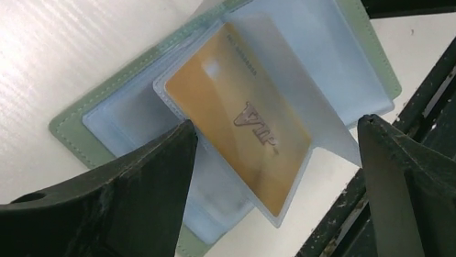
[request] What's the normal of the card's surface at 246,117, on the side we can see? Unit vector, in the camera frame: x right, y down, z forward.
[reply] [0.61, -0.09, -0.79]
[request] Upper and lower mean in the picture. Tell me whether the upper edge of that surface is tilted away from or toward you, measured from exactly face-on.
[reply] Away
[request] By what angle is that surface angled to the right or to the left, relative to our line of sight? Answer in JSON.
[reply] {"direction": "right", "degrees": 41}
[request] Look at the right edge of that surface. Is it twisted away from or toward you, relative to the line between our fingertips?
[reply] Away
